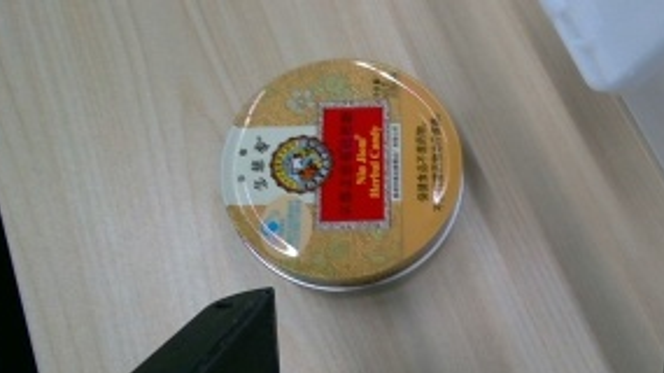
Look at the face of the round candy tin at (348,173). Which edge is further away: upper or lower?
the upper edge

